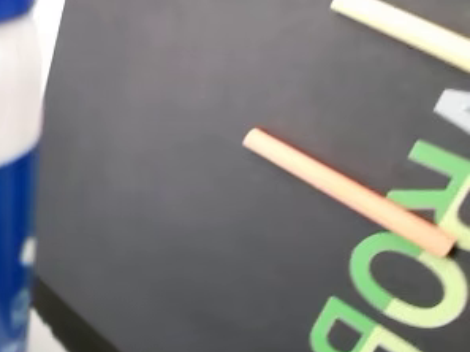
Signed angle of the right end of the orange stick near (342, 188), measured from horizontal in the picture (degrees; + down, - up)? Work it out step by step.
Ends: right (451, 249); left (247, 135)
Result: 29
